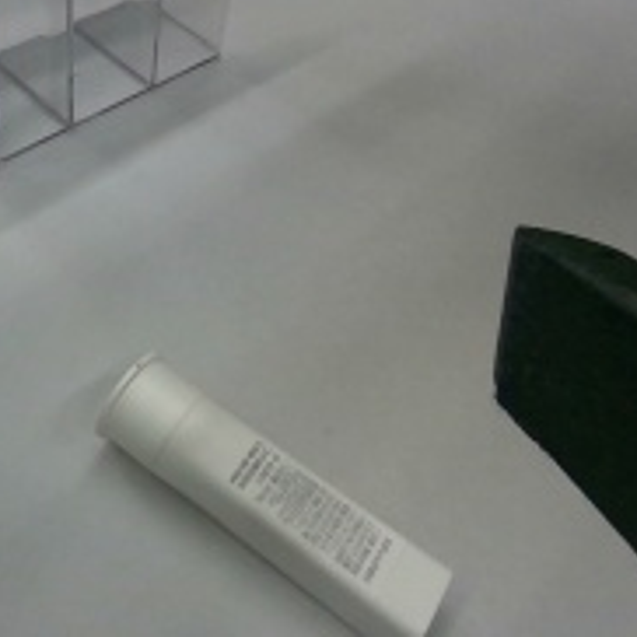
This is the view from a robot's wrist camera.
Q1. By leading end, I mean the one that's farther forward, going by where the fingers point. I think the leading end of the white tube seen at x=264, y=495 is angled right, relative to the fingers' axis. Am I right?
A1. No

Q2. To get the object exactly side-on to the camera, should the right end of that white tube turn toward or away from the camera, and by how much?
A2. Turn it away from the camera by 3°

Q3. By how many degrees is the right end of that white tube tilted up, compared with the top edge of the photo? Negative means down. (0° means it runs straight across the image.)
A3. -35

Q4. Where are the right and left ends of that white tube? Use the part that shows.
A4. x=435, y=616 and x=114, y=388

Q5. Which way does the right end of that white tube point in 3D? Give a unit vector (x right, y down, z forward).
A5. [0.85, 0.52, -0.10]

